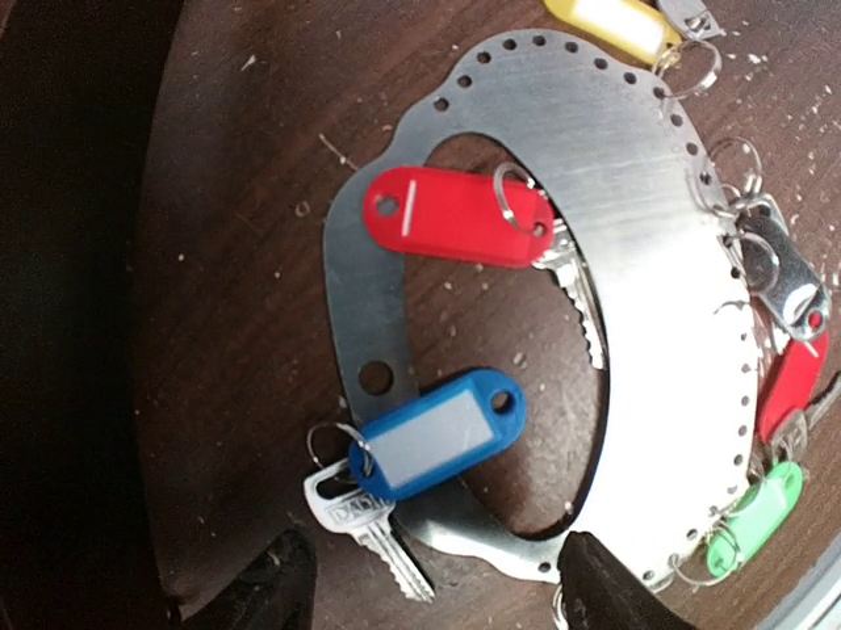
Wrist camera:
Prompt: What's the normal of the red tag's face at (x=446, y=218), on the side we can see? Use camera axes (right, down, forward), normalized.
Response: (-0.07, 0.03, -1.00)

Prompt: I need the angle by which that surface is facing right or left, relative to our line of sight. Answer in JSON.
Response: {"direction": "left", "degrees": 1}

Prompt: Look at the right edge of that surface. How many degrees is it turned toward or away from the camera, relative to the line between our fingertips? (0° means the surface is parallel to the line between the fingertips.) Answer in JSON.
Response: {"direction": "toward", "degrees": 1}

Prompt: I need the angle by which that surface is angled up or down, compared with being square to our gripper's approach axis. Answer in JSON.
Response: {"direction": "up", "degrees": 22}

